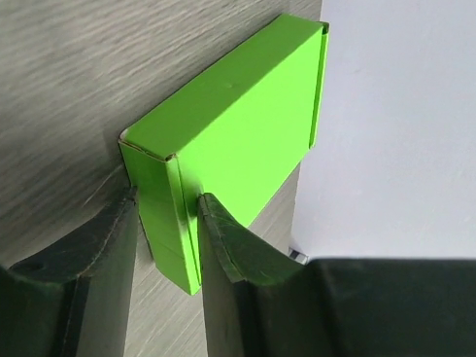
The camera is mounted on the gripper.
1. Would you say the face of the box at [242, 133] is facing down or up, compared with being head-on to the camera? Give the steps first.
Normal (right, down, forward): (0.84, 0.35, -0.42)
Result: down
